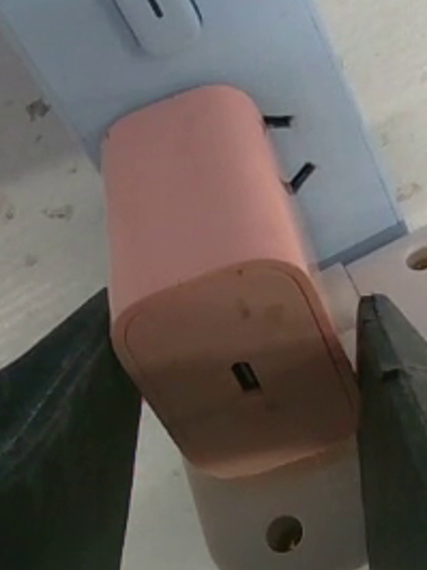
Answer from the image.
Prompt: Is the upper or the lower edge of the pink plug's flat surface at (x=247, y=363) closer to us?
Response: the upper edge

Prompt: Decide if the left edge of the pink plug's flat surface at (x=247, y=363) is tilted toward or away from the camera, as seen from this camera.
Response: toward the camera

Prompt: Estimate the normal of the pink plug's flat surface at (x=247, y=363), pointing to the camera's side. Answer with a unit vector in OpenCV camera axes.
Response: [0.09, 0.64, -0.77]

